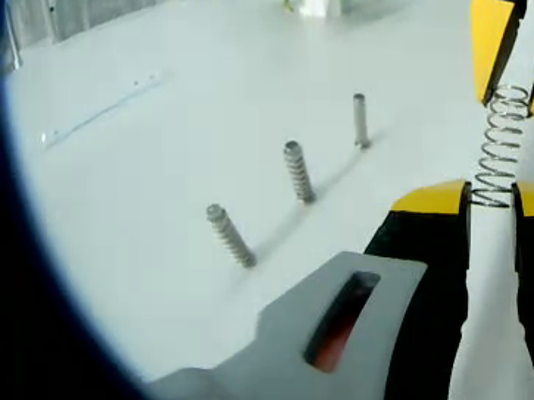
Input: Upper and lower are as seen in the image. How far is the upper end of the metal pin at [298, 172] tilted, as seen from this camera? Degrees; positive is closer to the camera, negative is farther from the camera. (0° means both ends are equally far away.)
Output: 43
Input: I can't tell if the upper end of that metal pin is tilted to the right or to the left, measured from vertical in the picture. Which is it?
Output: left
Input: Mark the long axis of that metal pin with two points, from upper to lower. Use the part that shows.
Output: [290, 141] and [307, 203]
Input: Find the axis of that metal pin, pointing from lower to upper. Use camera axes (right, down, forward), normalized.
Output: (-0.25, -0.65, -0.72)
